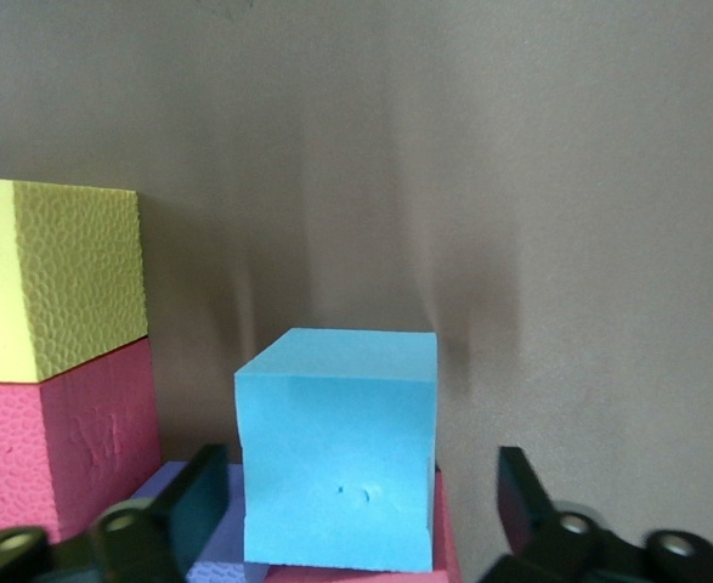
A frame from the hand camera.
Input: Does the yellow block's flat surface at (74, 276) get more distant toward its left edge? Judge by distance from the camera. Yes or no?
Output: no
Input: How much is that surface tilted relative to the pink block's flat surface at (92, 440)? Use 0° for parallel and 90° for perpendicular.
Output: 3 deg
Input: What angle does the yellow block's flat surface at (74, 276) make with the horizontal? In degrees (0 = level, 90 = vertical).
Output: 89 deg
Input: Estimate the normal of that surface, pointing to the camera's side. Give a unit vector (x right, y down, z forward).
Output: [0.99, 0.01, -0.14]
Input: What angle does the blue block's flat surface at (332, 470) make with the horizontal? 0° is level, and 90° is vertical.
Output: 1 deg
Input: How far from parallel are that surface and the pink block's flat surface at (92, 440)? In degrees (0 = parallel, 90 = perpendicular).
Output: 88 deg
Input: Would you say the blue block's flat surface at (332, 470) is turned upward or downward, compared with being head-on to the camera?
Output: down
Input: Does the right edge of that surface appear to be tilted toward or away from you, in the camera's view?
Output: toward
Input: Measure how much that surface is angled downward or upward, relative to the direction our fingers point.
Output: 5 deg down
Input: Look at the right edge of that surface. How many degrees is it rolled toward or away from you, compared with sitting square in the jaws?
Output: 4 deg toward
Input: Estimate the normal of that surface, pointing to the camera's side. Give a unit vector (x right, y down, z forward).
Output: [-0.15, 0.16, -0.98]
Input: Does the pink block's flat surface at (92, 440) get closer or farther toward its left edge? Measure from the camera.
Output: closer
